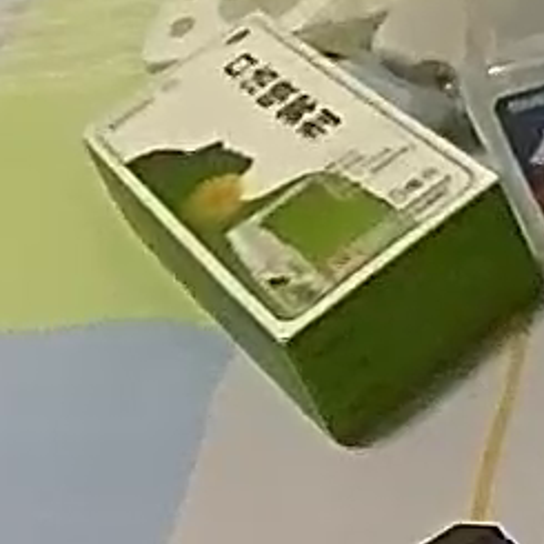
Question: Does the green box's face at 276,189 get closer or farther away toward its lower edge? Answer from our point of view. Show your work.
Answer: Normal (right, down, forward): [-0.42, -0.70, -0.58]
Result: Closer.

